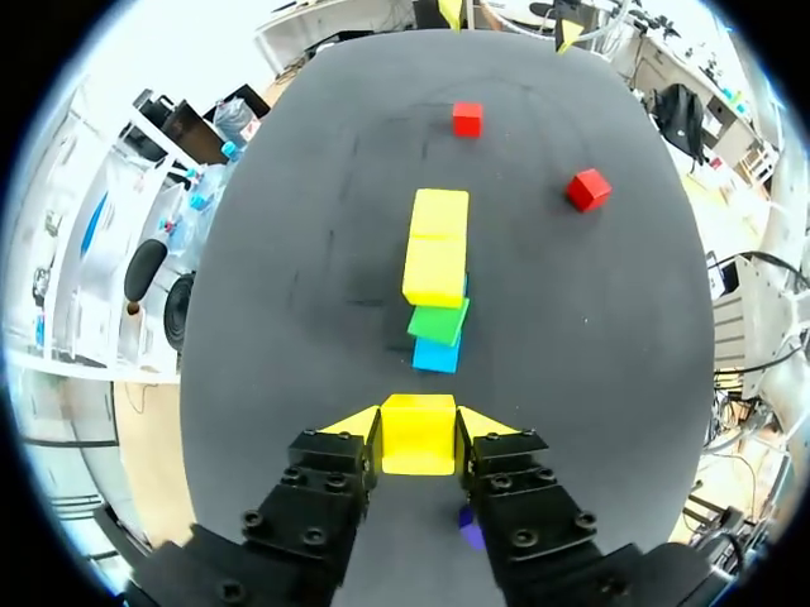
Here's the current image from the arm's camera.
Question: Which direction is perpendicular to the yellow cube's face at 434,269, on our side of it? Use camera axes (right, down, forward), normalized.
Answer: (-0.17, -0.22, -0.96)

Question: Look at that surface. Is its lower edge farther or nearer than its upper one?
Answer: nearer

